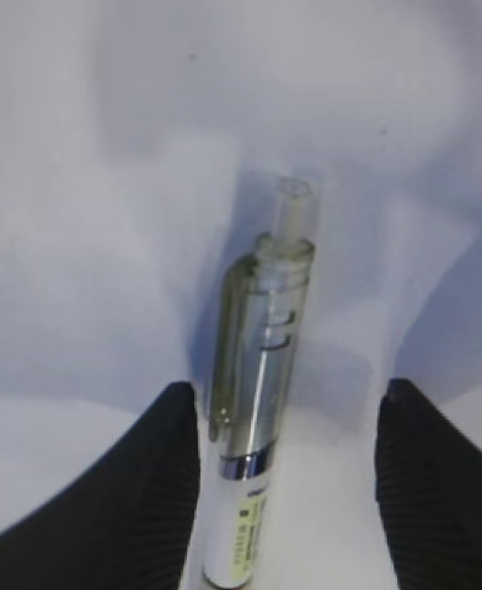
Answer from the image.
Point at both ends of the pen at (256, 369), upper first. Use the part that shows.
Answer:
(289, 177) and (219, 587)
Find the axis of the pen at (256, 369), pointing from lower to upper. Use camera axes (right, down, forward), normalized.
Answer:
x=0.13, y=-0.90, z=-0.43
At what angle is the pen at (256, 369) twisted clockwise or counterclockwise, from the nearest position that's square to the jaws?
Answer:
CW by 9 deg
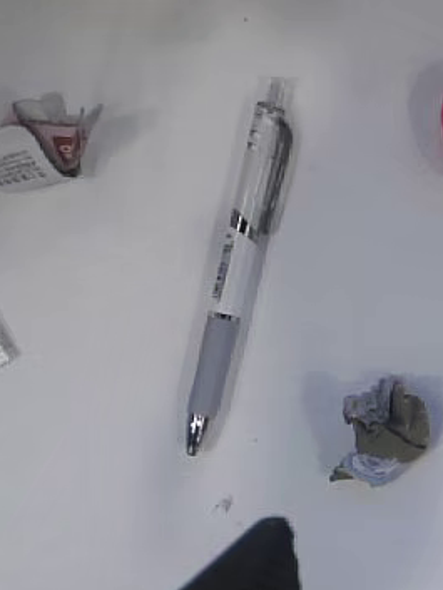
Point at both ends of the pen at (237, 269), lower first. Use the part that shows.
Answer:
(188, 454) and (286, 81)
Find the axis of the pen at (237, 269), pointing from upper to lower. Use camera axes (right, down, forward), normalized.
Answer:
x=-0.25, y=0.97, z=-0.04
